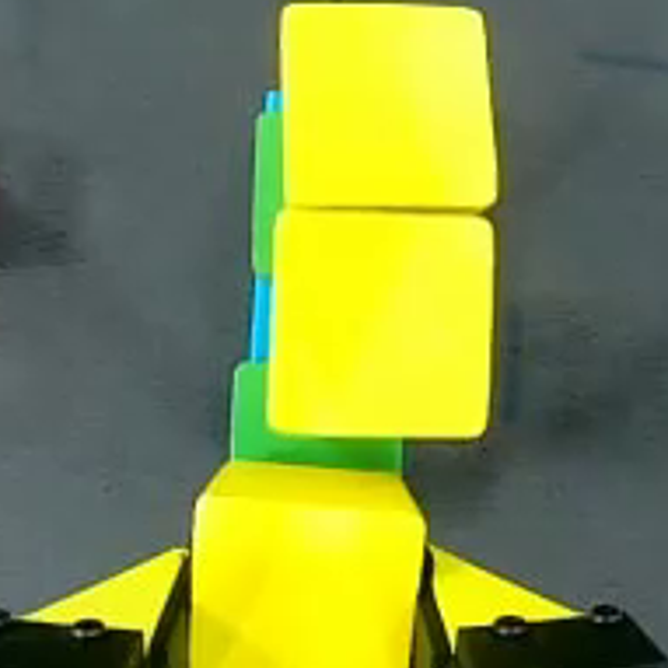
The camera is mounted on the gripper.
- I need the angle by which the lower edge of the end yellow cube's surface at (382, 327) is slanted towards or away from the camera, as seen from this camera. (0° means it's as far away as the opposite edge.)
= 0°.
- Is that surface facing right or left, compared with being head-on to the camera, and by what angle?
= Right by 6°.
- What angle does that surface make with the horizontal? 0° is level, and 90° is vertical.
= 1°.
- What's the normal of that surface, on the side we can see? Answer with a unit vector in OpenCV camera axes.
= [0.04, 0.02, -1.00]
